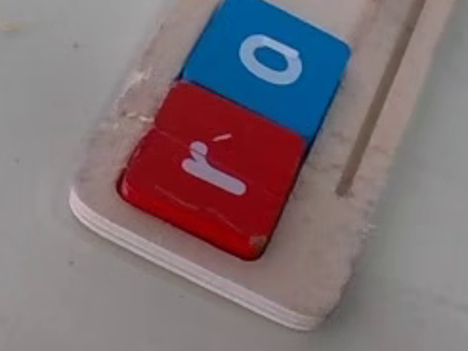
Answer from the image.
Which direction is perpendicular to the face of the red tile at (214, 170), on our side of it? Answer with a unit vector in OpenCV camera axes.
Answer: [0.25, -0.57, -0.78]
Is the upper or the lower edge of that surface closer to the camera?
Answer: lower
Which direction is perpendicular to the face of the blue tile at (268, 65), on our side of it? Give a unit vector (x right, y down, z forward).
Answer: [0.26, -0.59, -0.77]
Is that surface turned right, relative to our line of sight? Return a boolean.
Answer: true
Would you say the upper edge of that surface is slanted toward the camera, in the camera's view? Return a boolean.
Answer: false
